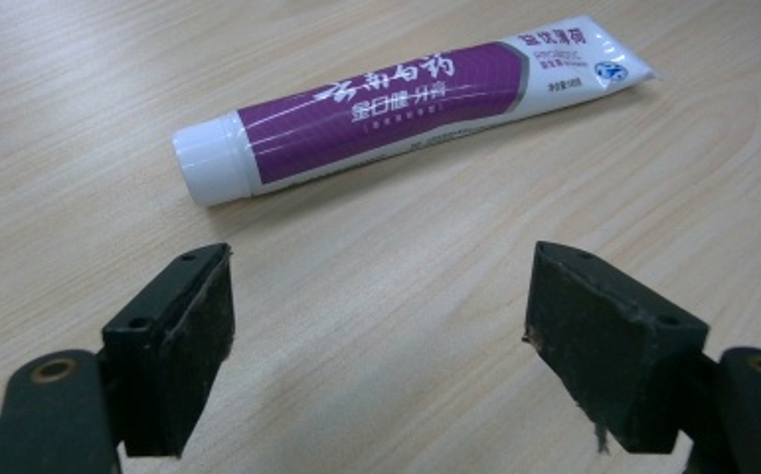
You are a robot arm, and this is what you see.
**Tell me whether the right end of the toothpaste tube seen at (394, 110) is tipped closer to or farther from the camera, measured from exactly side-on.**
farther

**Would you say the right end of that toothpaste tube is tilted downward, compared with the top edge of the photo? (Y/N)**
N

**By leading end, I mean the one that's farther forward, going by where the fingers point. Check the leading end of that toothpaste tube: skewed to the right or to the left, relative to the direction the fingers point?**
right

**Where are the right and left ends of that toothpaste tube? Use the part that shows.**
(649, 36) and (183, 173)

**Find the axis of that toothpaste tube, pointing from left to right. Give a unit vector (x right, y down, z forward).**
[0.89, -0.34, 0.32]

